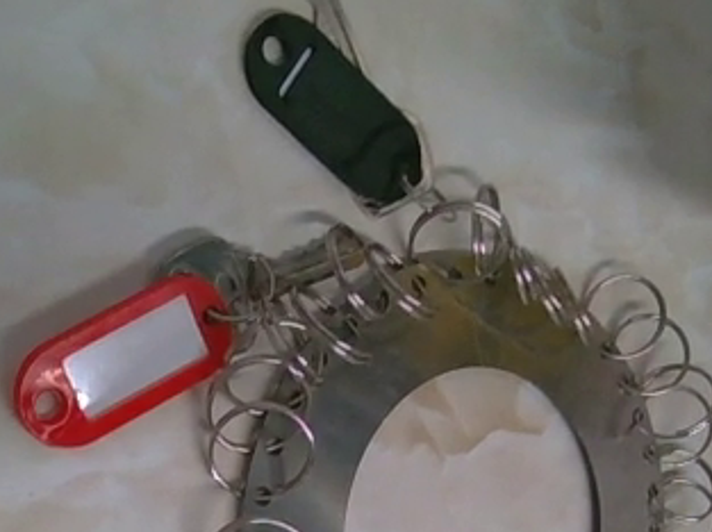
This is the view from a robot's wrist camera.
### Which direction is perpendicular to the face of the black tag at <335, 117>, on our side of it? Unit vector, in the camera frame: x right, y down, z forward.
(0.52, -0.16, -0.84)

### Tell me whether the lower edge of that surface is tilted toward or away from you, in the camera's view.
Toward

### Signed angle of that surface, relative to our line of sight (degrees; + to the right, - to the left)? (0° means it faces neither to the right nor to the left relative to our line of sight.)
32

